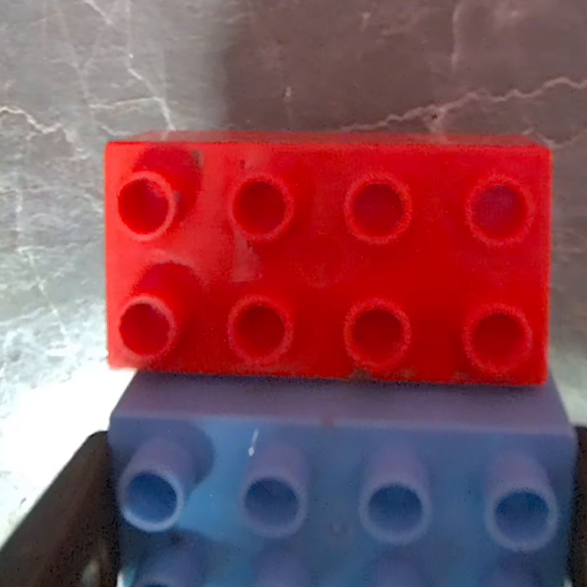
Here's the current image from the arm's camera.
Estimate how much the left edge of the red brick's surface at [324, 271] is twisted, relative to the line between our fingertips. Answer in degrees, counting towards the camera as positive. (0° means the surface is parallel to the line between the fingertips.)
-4
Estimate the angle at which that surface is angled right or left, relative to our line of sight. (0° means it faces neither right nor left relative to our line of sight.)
Left by 6°.
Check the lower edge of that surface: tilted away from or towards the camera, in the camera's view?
Away from the camera.
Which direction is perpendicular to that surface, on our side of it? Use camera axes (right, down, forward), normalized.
(-0.15, 0.28, -0.95)
